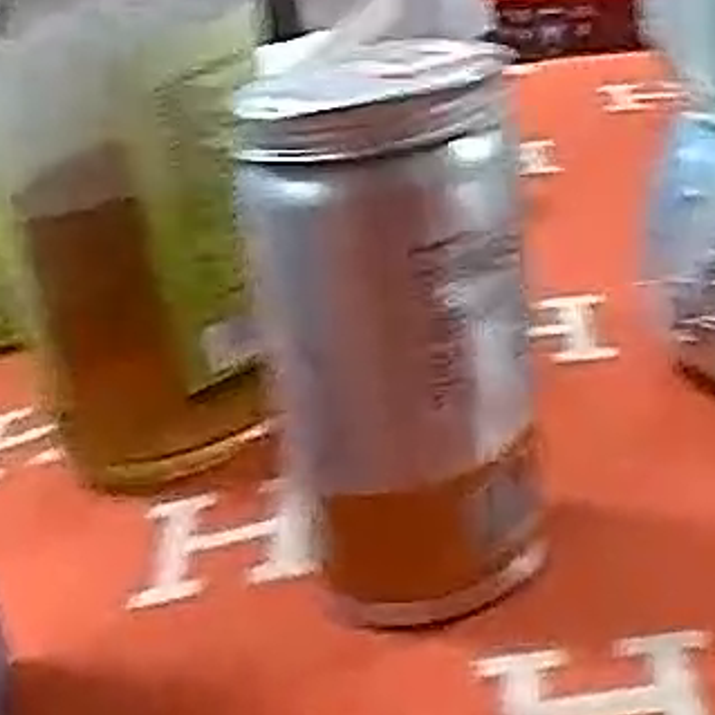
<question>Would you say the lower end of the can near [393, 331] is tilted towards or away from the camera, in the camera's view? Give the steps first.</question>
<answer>Ends: lower [431, 622]; upper [371, 42]
Axis, upper to lower (right, down, forward): [0.16, 0.92, 0.35]
Result: away from the camera</answer>
